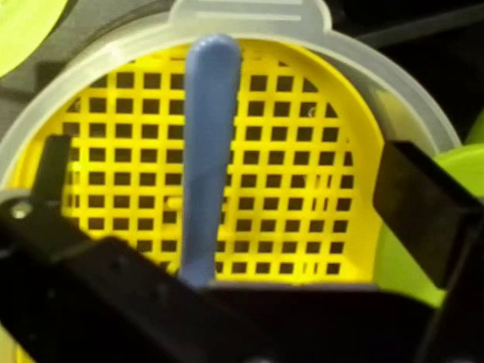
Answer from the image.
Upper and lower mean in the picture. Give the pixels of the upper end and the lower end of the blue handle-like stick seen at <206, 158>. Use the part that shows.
<218, 34> and <195, 288>
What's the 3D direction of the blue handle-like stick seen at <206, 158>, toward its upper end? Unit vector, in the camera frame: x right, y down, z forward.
(0.11, -0.72, -0.68)
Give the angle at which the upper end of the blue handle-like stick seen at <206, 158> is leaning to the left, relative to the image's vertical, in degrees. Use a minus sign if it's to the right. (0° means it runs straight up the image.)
-5
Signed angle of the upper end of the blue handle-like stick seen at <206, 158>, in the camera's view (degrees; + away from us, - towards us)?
-44
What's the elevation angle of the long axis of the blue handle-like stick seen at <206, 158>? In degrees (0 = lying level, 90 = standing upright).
18°
